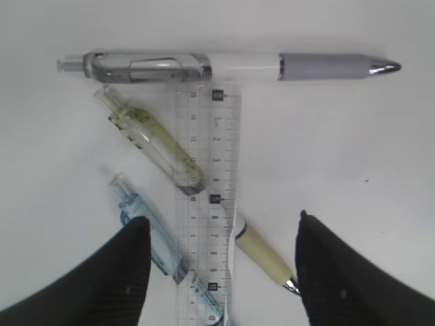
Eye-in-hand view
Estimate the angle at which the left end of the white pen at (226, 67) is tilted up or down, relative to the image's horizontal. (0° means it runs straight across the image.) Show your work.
Ends: left (57, 66); right (400, 67)
Result: 0 degrees
